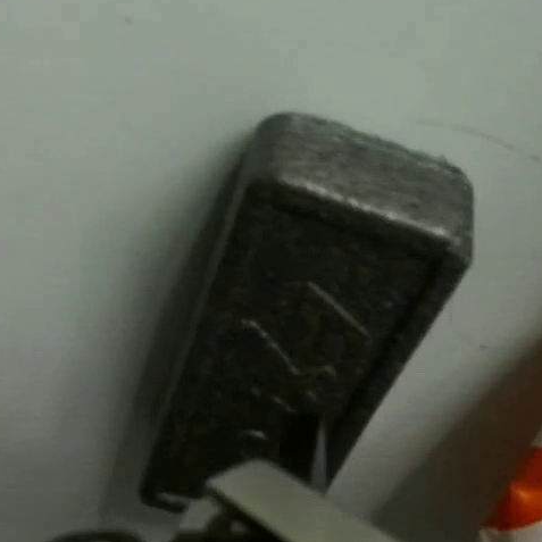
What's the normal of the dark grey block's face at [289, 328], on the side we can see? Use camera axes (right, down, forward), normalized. (-0.14, 0.66, -0.73)
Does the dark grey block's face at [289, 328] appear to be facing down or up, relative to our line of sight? Down.
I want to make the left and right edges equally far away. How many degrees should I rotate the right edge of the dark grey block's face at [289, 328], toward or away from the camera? Turn it away from the camera by 10 deg.
